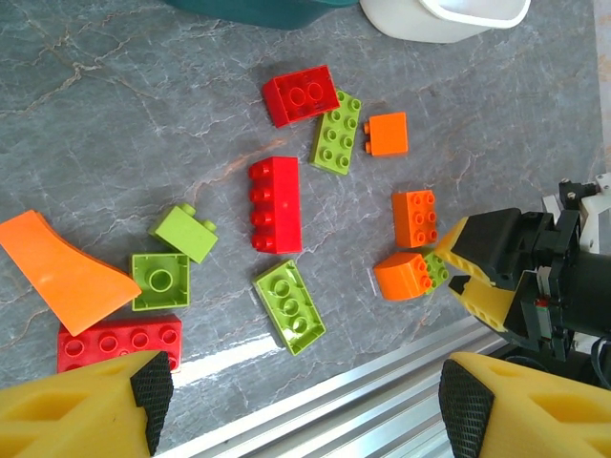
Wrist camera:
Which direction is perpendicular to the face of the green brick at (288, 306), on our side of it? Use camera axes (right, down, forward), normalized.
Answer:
[0.53, -0.01, -0.85]
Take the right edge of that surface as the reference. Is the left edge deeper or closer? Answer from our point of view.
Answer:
Closer
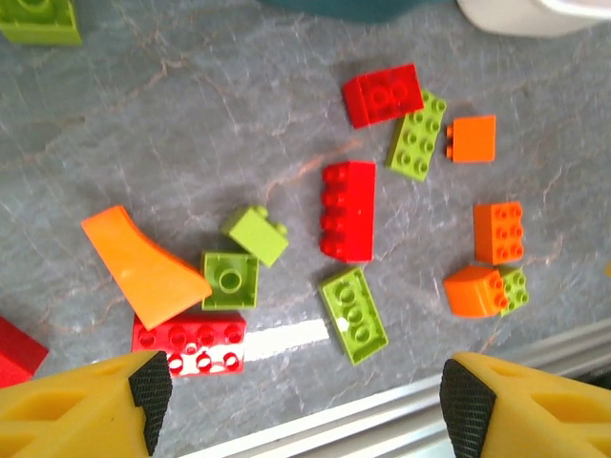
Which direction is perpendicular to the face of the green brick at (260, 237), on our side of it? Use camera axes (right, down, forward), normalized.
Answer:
[0.38, 0.06, -0.92]
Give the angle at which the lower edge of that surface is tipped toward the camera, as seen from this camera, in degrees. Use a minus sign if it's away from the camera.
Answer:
-5
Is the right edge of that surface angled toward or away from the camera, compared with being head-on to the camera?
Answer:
Away
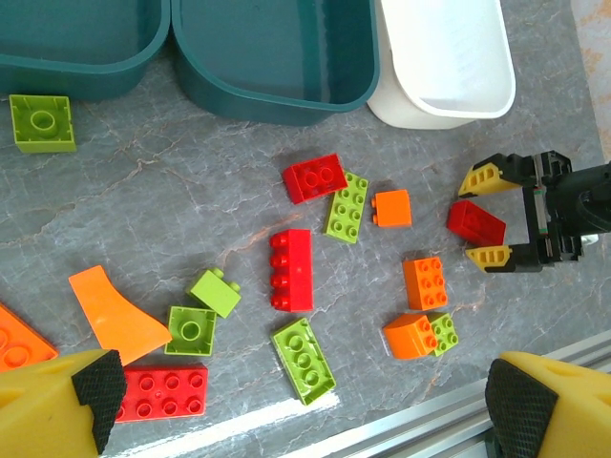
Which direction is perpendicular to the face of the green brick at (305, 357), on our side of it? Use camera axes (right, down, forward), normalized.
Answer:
[0.45, -0.13, -0.89]
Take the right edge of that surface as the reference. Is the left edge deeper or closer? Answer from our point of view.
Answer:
Closer
